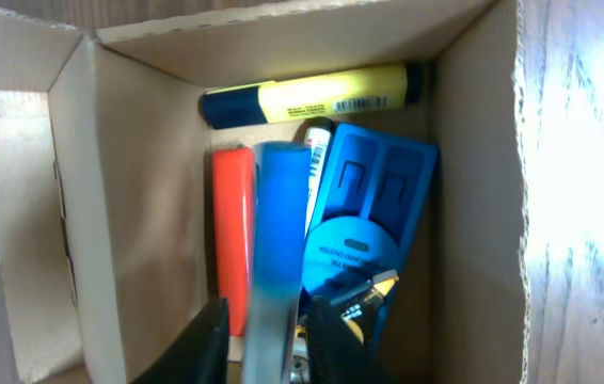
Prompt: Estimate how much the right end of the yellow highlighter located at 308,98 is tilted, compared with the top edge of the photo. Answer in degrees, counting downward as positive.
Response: -8

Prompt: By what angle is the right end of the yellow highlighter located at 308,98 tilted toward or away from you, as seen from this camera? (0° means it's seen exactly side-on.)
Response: toward by 6°

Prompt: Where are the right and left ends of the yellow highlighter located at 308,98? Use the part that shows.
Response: 423,83 and 202,112

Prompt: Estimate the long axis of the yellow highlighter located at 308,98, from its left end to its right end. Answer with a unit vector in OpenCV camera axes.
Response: x=0.99, y=-0.07, z=-0.14

